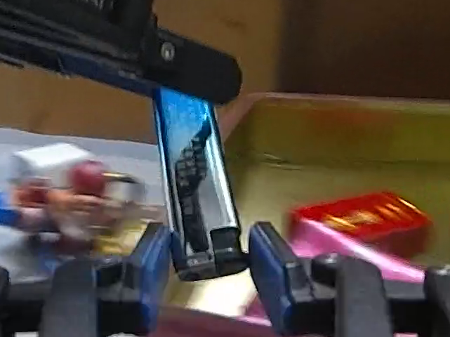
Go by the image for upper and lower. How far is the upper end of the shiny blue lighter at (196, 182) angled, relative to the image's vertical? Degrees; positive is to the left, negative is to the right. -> 8
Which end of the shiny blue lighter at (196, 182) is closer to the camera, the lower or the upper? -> Lower.
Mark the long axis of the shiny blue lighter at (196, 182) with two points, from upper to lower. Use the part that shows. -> (183, 85) and (211, 279)
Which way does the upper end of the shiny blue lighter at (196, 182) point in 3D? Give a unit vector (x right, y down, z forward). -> (-0.15, -0.94, 0.31)
